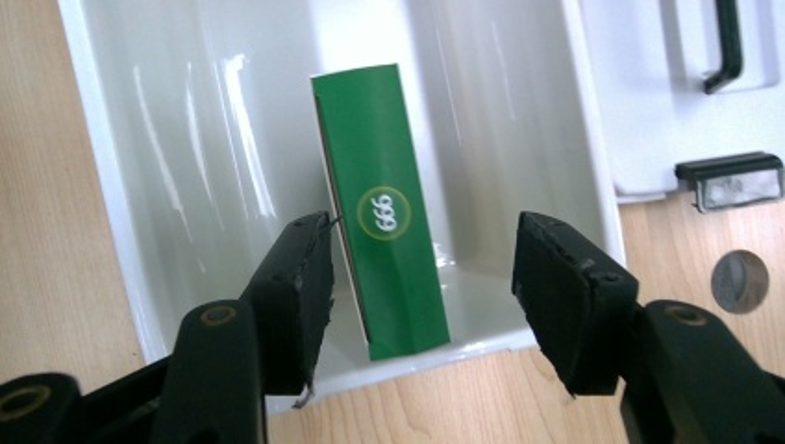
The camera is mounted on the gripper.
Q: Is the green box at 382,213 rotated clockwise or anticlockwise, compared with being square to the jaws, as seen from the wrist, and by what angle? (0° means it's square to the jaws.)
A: anticlockwise by 12°
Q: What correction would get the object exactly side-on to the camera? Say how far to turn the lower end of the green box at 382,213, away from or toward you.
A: turn it toward me by 1°
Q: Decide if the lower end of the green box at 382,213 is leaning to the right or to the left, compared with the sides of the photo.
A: to the right
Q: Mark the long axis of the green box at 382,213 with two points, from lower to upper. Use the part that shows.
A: 410,354 and 353,70
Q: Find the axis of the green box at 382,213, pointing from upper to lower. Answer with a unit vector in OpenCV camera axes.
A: [0.20, 0.98, 0.05]
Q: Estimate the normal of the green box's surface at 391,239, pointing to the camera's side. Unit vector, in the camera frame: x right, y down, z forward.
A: [0.10, 0.03, -0.99]
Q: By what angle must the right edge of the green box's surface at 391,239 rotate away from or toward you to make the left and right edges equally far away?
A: turn it toward me by 6°
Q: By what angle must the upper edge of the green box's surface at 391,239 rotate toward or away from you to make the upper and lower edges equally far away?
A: turn it away from me by 4°
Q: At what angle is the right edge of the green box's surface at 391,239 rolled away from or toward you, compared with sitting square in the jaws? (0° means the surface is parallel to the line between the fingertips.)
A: away from me by 5°
